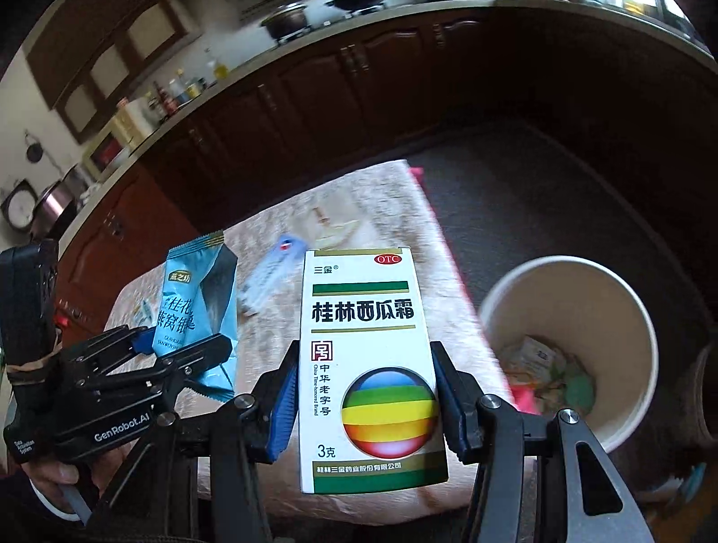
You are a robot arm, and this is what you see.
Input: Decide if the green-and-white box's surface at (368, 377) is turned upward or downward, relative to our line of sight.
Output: upward
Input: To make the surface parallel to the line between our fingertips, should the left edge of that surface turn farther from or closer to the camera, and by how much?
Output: 0°
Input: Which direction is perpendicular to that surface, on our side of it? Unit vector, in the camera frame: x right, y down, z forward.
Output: x=-0.01, y=-0.56, z=-0.83
